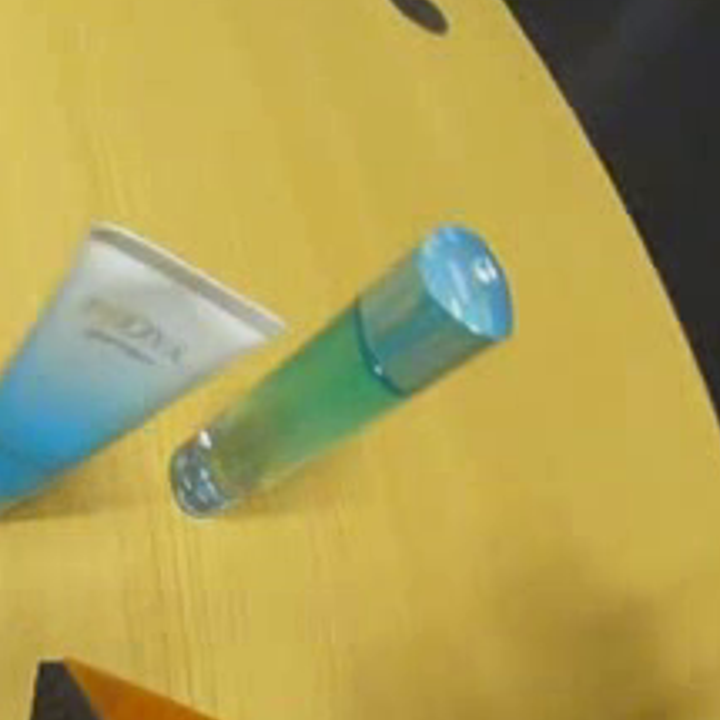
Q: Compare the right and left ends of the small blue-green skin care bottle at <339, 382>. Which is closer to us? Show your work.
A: Ends: right <496, 259>; left <173, 497>
Axis, left to right (right, down, forward): x=0.64, y=-0.52, z=-0.57
Result: Right.
